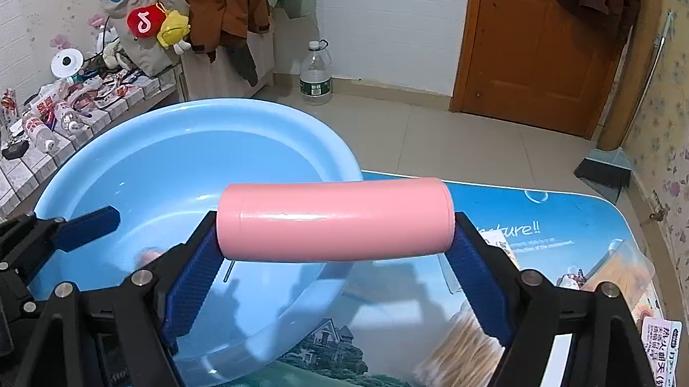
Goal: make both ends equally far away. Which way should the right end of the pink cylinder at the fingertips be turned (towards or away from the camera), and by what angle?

0 degrees

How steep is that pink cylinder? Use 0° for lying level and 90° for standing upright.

2 degrees

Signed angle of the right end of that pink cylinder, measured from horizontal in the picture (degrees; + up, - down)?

2

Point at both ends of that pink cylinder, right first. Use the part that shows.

x=454, y=215 and x=216, y=222

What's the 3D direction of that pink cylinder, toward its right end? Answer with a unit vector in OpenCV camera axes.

(1.00, -0.03, 0.04)

